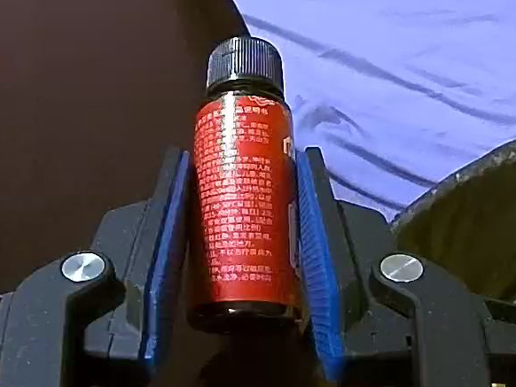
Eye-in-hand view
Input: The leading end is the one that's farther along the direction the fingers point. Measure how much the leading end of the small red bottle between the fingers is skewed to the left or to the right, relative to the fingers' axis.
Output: 0°.
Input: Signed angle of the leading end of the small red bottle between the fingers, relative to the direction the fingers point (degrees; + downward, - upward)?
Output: -31
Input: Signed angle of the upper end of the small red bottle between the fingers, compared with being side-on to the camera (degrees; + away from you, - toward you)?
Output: 31
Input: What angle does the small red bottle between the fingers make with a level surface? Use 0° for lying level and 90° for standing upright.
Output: 1°.
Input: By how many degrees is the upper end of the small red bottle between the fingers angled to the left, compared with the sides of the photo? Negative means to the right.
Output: 0
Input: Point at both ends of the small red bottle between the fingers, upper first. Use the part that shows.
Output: (245, 35) and (243, 329)
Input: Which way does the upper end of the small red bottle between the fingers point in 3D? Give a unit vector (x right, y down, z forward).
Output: x=-0.01, y=-0.89, z=0.46
